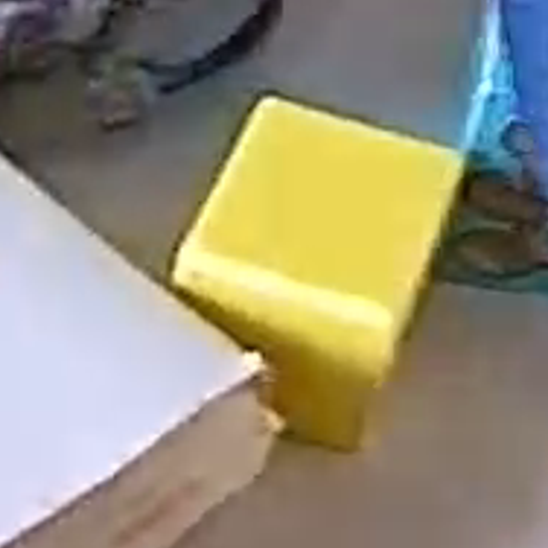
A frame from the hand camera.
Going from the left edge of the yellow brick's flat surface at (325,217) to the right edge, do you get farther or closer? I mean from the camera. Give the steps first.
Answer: Normal (right, down, forward): (0.11, -0.56, -0.82)
Result: farther
